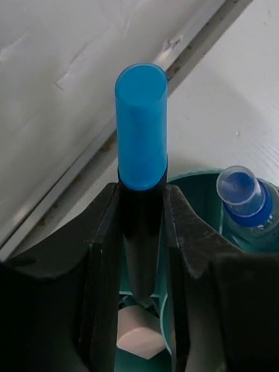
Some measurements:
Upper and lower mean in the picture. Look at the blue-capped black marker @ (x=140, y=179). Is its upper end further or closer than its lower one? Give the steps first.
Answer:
Ends: upper (x=138, y=64); lower (x=143, y=299)
Axis, lower to upper (right, down, forward): x=-0.02, y=-0.69, z=-0.73
Result: closer
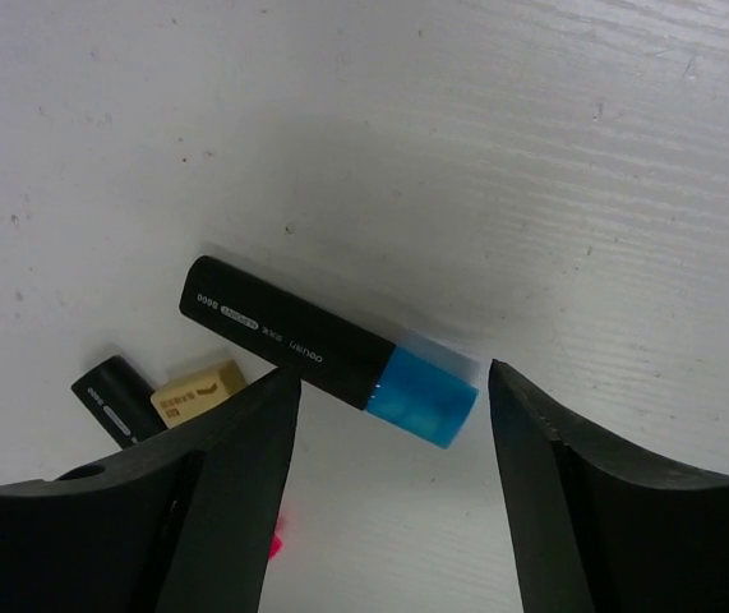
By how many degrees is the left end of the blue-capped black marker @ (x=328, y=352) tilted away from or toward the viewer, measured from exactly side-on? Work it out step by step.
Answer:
Ends: left (x=184, y=280); right (x=465, y=420)
Axis, right to left (right, down, forward): x=-0.89, y=-0.44, z=0.09
Result: 7 degrees away
